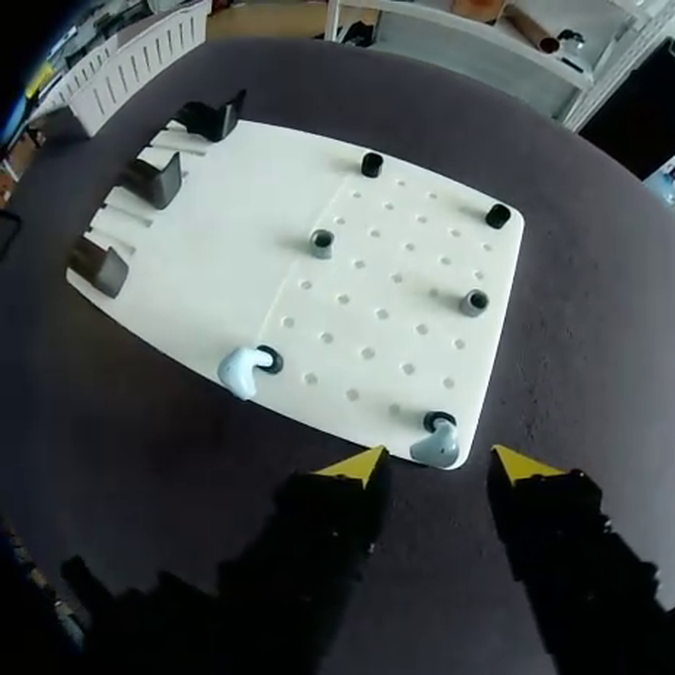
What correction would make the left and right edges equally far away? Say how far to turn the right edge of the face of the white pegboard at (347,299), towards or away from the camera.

0 degrees.

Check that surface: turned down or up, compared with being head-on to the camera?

Up.

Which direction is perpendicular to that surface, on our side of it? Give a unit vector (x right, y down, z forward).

(-0.03, -0.23, -0.97)

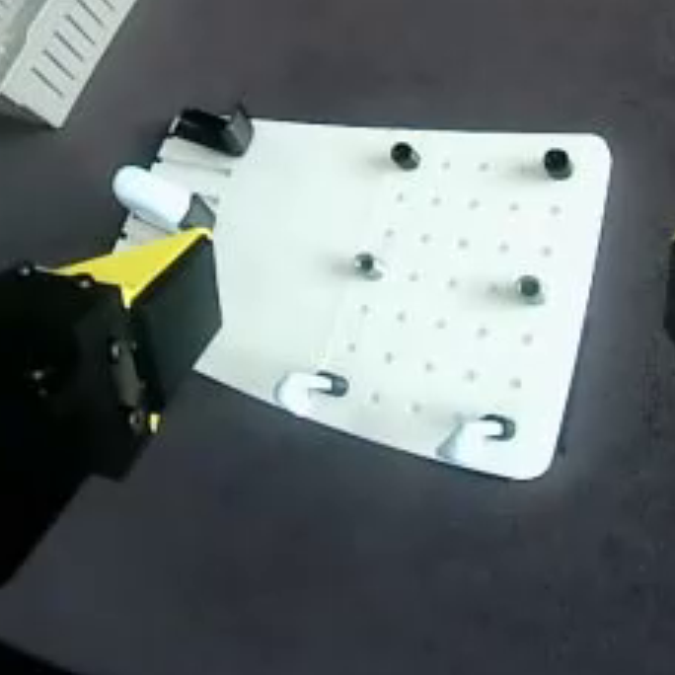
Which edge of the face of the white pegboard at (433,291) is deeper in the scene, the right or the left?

Left.

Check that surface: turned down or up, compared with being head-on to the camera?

Up.

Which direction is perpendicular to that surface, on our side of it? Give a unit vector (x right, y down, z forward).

(-0.51, -0.24, -0.83)

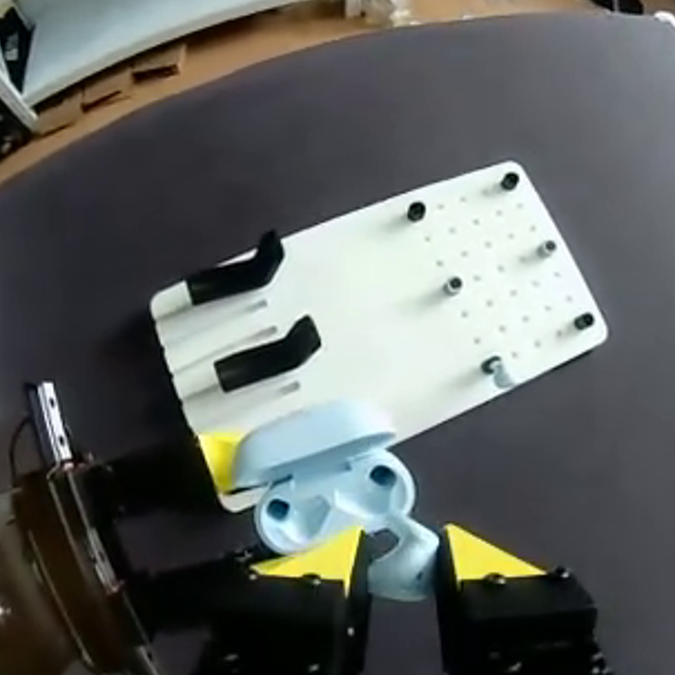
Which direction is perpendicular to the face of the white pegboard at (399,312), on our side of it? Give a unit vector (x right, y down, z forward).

(-0.02, -0.21, -0.98)

